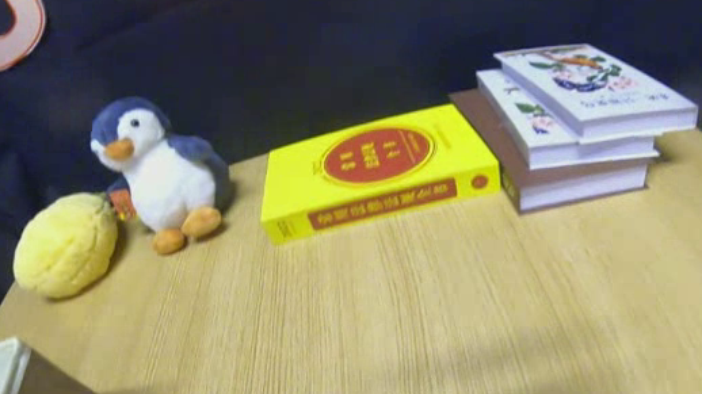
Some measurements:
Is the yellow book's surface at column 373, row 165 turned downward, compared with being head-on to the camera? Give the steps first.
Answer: Normal (right, down, forward): (-0.27, -0.79, -0.55)
Result: No
